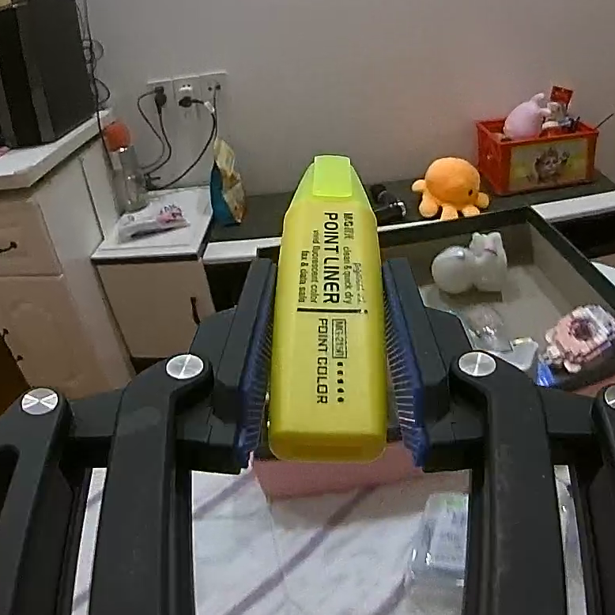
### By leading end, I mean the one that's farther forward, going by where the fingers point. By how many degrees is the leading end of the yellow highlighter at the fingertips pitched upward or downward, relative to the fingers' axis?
18 deg up

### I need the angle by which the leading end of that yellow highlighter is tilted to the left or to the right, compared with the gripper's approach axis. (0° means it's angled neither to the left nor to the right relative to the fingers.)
2 deg right

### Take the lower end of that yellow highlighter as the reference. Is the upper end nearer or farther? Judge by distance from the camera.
farther

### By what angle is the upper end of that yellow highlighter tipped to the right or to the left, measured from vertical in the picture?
1 deg right

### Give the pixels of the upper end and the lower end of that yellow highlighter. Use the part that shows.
(333,155) and (325,461)

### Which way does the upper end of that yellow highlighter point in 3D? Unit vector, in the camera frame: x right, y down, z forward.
x=0.05, y=-0.79, z=0.62

